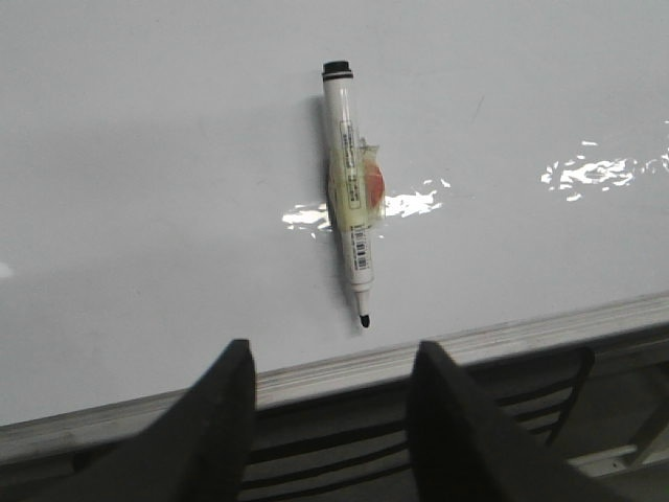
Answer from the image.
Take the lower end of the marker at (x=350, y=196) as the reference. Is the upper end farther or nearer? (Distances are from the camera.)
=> nearer
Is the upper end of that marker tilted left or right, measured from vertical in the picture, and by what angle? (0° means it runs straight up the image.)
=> left by 7 degrees
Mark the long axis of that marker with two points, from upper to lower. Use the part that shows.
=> (x=334, y=61) and (x=365, y=327)
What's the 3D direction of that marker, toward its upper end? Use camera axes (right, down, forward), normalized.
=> [-0.12, -0.96, -0.26]
